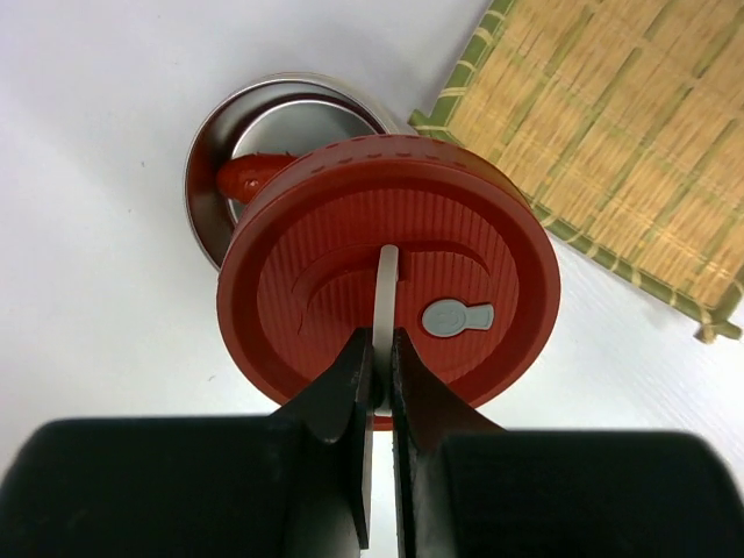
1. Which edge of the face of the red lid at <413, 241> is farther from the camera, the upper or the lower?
The lower edge
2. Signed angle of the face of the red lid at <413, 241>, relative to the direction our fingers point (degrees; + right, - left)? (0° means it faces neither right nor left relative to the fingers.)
1
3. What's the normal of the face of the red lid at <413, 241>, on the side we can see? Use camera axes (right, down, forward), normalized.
(-0.01, 0.51, -0.86)
